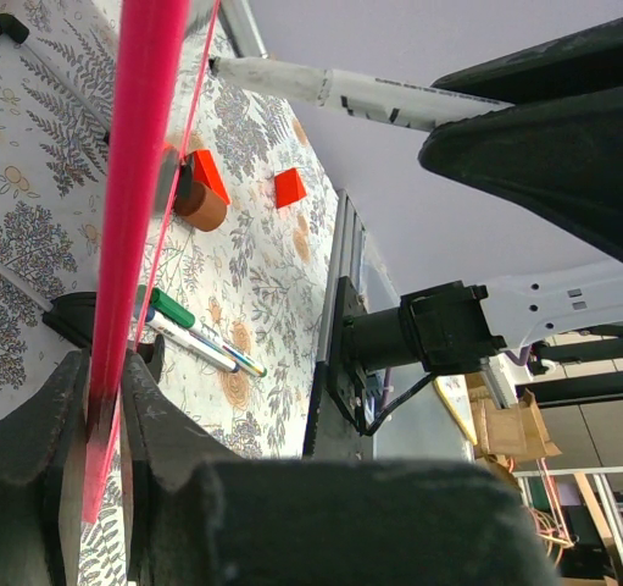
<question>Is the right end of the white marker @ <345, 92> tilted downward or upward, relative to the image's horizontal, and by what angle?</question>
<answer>11 deg down</answer>
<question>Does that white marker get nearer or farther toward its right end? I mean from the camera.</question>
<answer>farther</answer>
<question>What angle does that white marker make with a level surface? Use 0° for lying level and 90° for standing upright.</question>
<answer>44 deg</answer>
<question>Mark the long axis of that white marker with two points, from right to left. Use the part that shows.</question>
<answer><503, 122> and <209, 66></answer>
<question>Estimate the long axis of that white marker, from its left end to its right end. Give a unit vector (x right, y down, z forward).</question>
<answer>(0.94, 0.23, 0.25)</answer>
